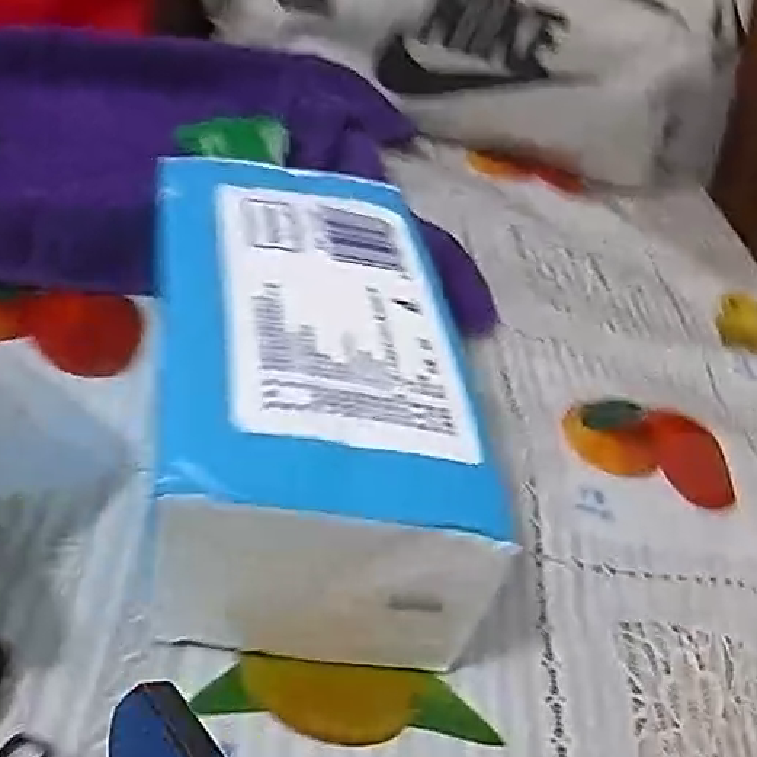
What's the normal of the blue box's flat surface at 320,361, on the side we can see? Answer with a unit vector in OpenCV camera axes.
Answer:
x=0.26, y=-0.75, z=-0.61
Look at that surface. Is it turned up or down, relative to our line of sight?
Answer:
up
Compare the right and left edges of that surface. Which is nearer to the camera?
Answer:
left
